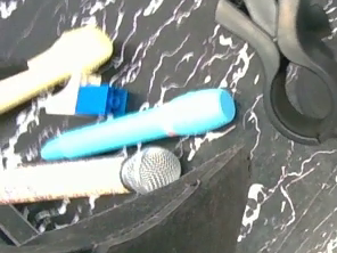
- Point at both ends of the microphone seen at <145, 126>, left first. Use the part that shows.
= <40, 154> and <234, 102>
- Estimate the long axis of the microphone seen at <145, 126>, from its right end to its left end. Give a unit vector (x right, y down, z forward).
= (-0.77, 0.21, 0.60)
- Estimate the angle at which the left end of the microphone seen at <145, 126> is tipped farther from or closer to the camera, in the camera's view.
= 41 deg farther
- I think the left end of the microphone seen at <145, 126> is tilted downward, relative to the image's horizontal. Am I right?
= yes
